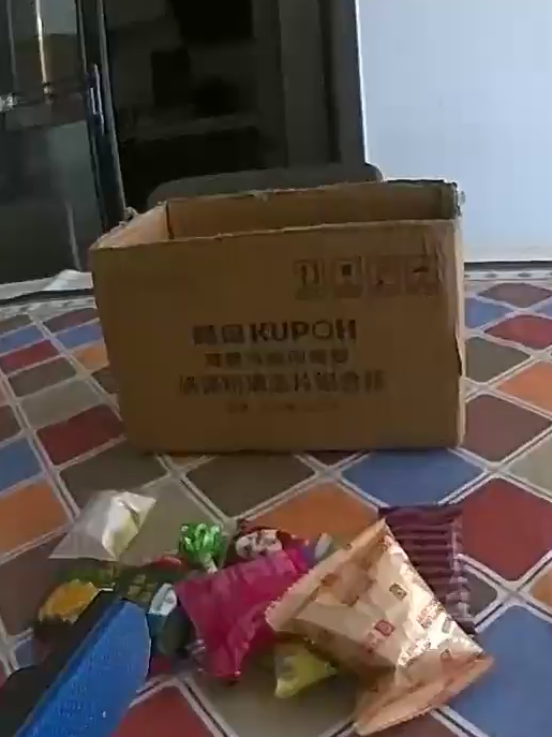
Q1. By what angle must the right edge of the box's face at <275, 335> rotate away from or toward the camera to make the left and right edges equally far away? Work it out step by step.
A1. Normal (right, down, forward): (-0.21, 0.44, -0.87)
Result: Turn it away from the camera by 14 deg

